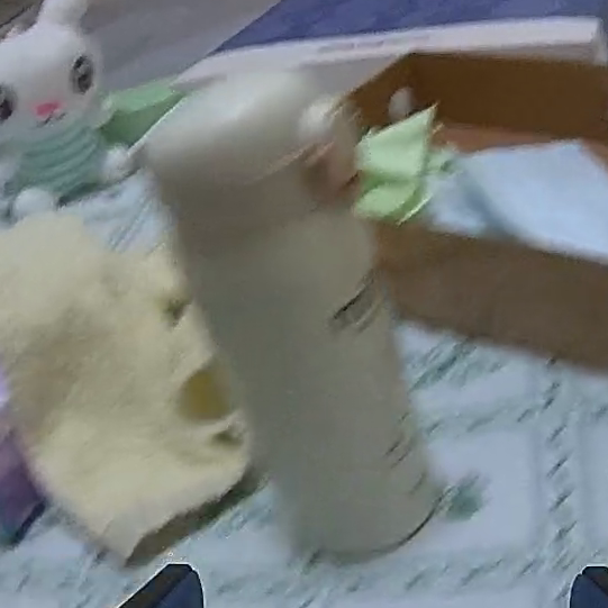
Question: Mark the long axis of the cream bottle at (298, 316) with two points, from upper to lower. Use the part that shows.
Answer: (233, 74) and (368, 558)

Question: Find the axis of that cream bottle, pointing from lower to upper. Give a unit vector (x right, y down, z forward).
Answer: (-0.23, -0.85, -0.47)

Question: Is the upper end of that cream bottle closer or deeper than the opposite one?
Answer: closer

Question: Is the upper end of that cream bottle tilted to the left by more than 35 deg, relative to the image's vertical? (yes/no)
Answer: no

